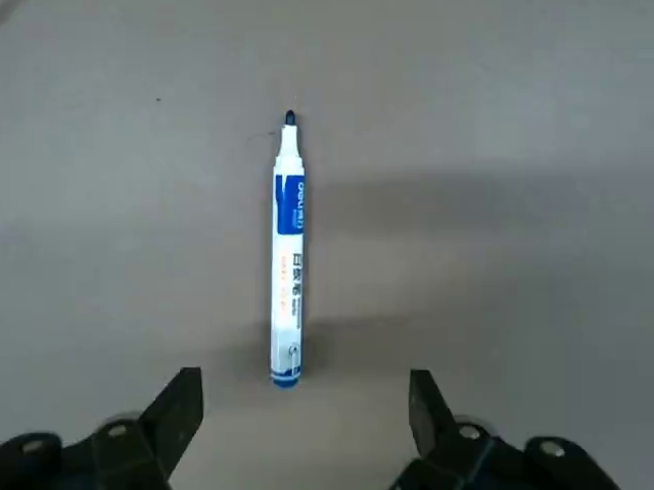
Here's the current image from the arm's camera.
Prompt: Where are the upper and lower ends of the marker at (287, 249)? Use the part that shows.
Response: (288, 110) and (286, 387)

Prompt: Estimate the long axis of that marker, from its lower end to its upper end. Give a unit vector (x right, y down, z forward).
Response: x=0.03, y=-0.99, z=-0.16

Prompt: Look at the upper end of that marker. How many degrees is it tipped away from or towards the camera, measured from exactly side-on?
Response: towards the camera by 11°

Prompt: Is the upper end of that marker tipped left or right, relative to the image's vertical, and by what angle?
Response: 0°

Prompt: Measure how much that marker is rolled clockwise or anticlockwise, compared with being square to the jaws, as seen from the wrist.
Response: clockwise by 2°

